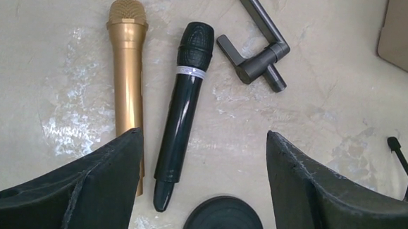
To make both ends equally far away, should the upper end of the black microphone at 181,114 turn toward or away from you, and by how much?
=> Turn it toward me by 1°.
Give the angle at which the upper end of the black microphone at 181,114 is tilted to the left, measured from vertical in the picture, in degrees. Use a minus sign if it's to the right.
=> -12
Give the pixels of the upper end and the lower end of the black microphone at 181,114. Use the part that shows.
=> 201,22 and 160,211
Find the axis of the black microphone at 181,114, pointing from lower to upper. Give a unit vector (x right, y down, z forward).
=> [0.20, -0.98, 0.04]
